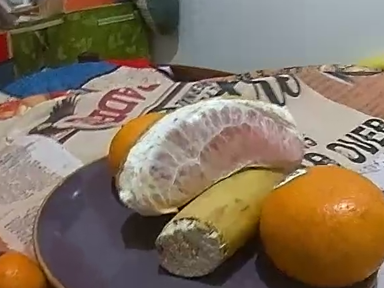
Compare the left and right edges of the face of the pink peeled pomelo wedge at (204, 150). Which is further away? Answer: right
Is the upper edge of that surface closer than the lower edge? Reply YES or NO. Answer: NO
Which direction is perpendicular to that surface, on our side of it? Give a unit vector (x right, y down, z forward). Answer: x=0.30, y=-0.25, z=-0.92
